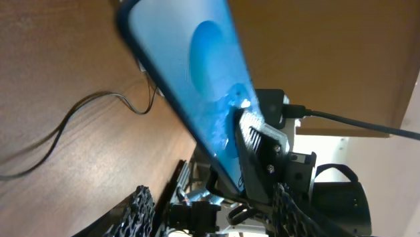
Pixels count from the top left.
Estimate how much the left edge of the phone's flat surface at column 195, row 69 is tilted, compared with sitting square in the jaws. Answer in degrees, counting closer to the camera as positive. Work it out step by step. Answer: Normal (right, down, forward): x=0.80, y=0.18, z=-0.57
Line between the fingertips: x=1.00, y=0.01, z=-0.02
Result: 55
